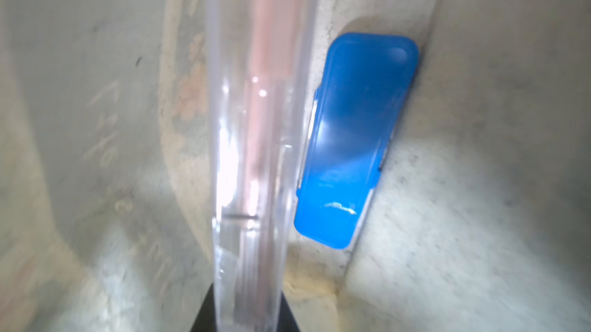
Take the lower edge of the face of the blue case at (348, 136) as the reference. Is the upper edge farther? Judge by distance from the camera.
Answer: Nope
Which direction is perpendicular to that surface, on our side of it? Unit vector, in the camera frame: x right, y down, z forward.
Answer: (-0.16, 0.40, -0.90)
